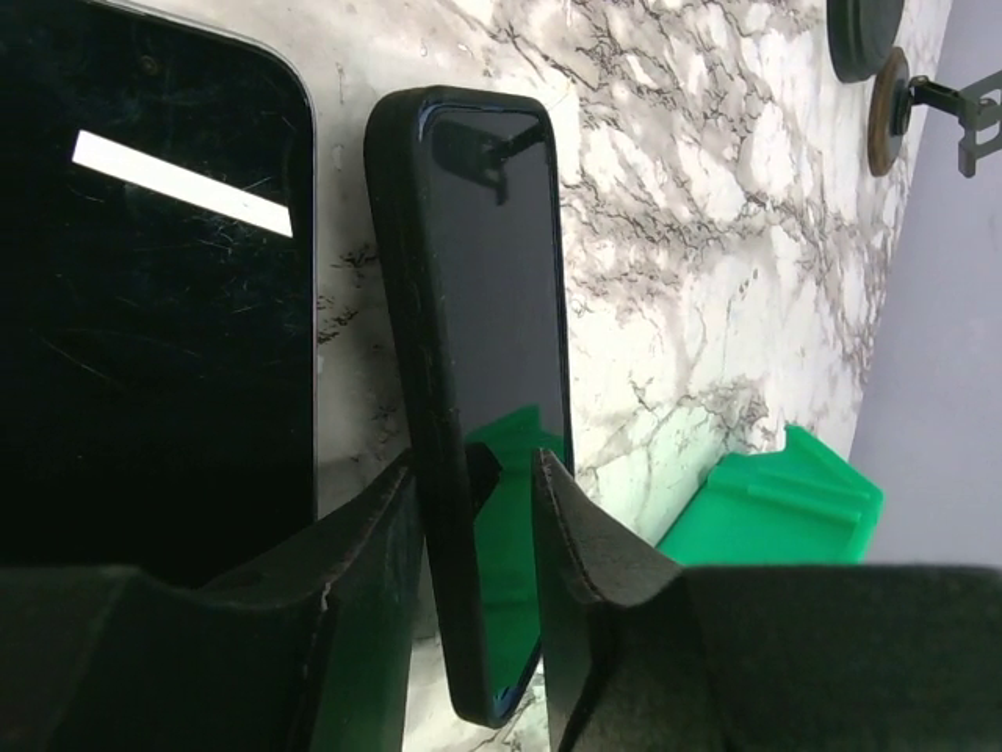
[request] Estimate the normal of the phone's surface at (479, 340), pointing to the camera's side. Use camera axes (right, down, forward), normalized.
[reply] [0.88, 0.04, -0.47]
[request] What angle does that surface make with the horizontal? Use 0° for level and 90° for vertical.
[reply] 14°
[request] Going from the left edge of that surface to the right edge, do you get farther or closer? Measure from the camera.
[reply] farther
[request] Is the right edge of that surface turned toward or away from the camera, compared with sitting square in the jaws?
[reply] away
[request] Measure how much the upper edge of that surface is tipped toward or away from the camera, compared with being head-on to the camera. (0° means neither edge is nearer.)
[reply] 1° toward
